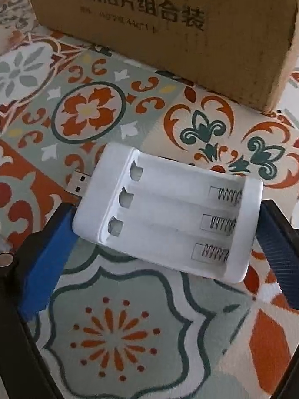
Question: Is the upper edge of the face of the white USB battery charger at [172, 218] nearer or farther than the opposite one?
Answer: Farther

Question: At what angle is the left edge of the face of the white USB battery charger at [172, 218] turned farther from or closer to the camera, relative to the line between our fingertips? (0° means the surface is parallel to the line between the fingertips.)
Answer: Farther by 2°

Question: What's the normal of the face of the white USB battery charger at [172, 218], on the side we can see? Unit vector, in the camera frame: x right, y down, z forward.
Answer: x=-0.09, y=-0.28, z=-0.96

